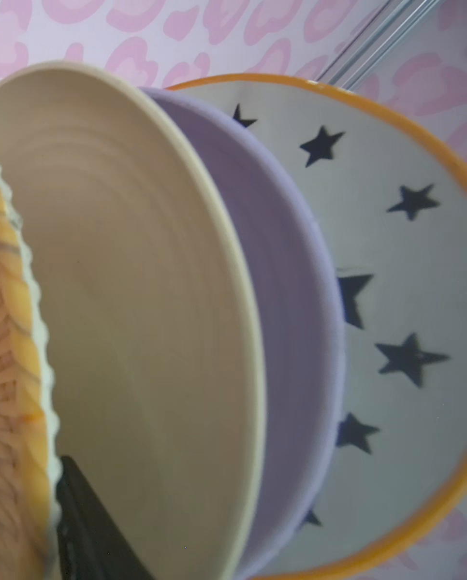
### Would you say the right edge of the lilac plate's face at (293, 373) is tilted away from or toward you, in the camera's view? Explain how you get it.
Normal (right, down, forward): [-0.26, -0.08, -0.96]
Result: toward

